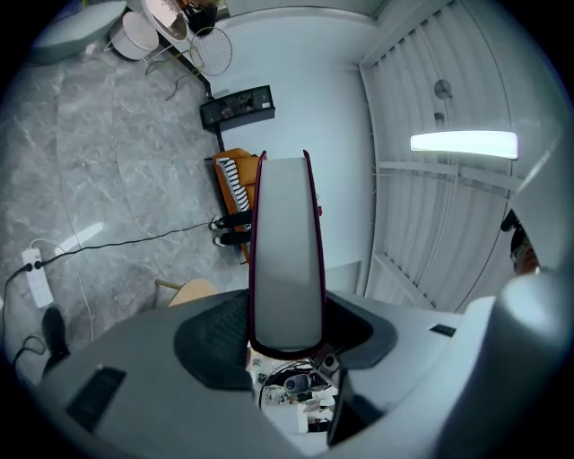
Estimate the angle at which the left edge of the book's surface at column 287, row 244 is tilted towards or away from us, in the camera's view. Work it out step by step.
Normal (right, down, forward): x=-0.04, y=-0.31, z=-0.95
Result: away by 2 degrees
